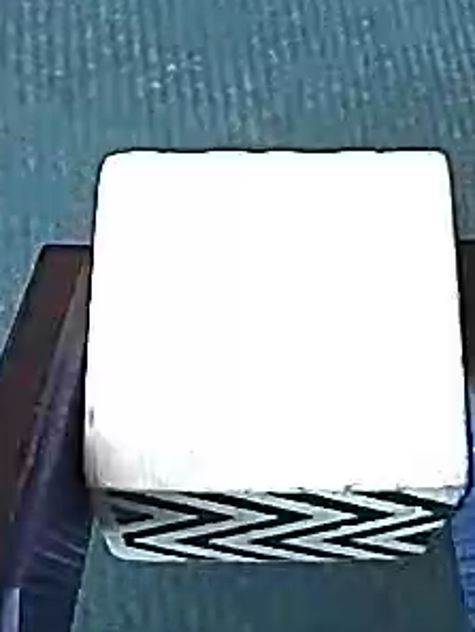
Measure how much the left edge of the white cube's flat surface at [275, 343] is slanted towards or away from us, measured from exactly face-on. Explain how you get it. Normal (right, down, forward): [0.00, -0.32, -0.95]
Result: Towards by 1 deg.
